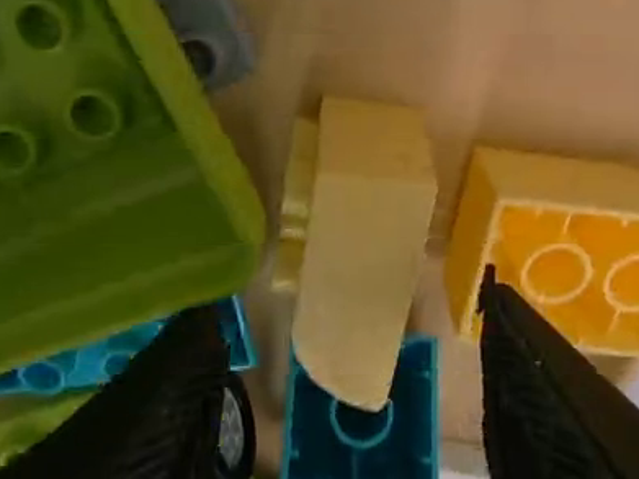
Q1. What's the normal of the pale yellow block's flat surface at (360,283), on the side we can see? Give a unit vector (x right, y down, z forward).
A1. [-0.03, 0.56, -0.83]

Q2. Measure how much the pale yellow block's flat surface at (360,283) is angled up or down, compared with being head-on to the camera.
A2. 38° down

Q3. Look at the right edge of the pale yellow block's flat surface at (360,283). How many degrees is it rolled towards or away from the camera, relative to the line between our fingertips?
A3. 1° away

